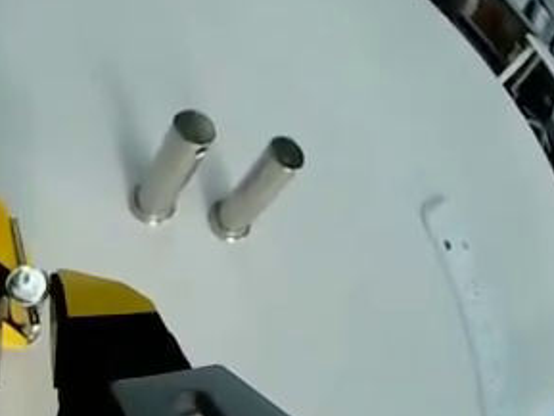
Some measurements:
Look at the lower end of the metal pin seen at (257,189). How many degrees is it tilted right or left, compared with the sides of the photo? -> left by 40°
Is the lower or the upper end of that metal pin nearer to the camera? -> the upper end
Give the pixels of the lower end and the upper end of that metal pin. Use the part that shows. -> (217,234) and (294,141)
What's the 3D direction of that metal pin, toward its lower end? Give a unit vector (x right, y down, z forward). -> [-0.51, 0.50, 0.70]
